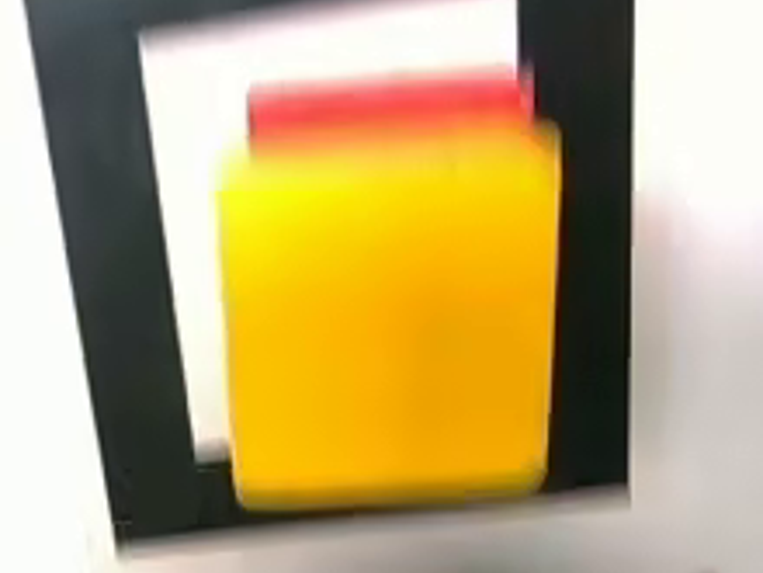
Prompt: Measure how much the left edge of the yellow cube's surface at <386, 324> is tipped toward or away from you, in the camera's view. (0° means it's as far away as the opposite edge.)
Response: toward by 5°

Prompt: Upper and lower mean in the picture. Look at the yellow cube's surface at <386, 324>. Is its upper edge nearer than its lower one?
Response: yes

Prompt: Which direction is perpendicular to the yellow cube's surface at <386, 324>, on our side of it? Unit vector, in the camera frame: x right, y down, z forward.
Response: x=0.09, y=0.27, z=-0.96

